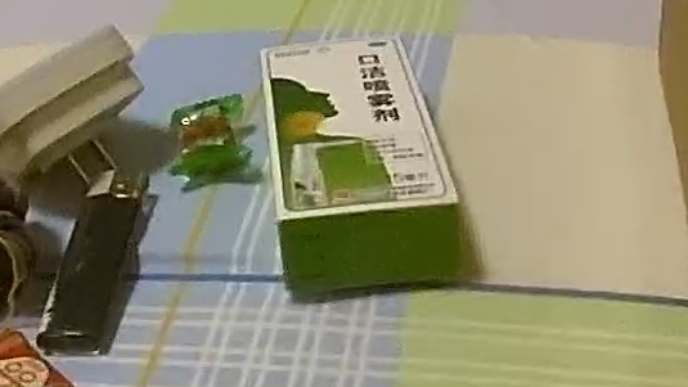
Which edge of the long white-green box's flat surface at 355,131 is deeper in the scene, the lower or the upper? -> upper
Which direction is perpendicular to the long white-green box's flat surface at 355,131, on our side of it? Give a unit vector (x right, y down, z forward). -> [-0.07, -0.80, -0.59]
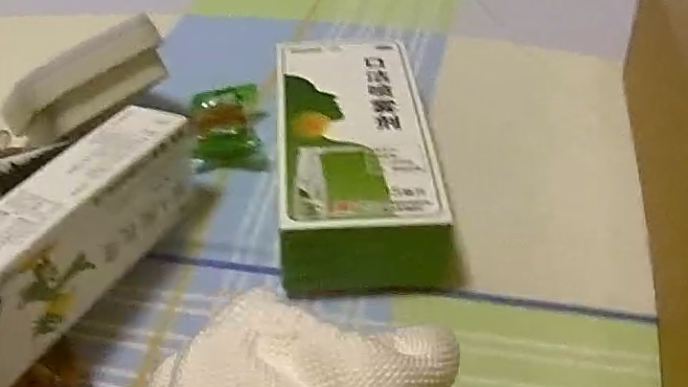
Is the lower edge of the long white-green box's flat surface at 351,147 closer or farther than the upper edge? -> closer
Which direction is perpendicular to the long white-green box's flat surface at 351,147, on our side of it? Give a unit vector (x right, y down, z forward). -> [0.01, -0.74, -0.68]
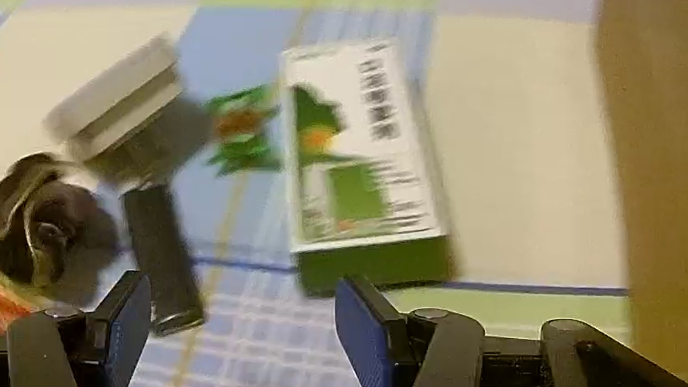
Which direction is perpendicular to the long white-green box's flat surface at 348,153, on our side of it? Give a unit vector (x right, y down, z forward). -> [-0.05, -0.61, -0.79]
